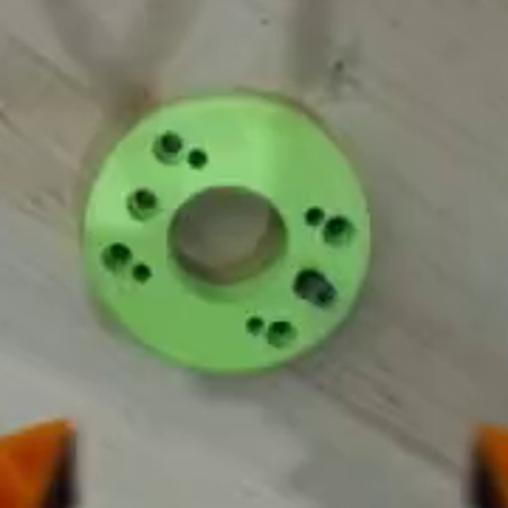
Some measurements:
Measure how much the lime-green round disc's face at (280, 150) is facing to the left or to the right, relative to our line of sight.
To the right by 4°

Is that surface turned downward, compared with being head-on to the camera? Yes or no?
Yes

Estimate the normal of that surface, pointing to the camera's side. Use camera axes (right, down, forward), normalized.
x=0.04, y=0.30, z=-0.95

